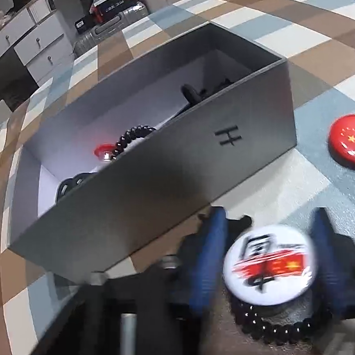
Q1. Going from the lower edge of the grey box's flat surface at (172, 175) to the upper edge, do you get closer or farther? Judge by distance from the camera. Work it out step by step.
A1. Normal (right, down, forward): (0.33, 0.64, -0.69)
Result: Closer

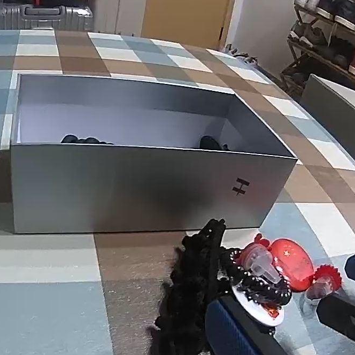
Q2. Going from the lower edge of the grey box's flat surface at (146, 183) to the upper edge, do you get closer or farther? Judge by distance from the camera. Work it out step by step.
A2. Normal (right, down, forward): (0.33, 0.62, -0.71)
Result: Closer

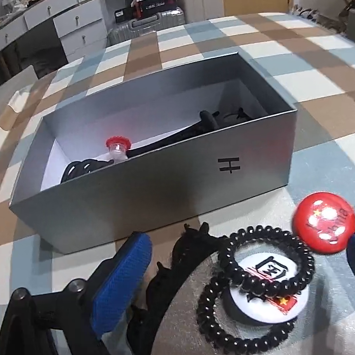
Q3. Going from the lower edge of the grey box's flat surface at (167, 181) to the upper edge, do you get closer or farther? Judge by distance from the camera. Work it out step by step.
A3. Normal (right, down, forward): (0.17, 0.71, -0.68)
Result: Closer

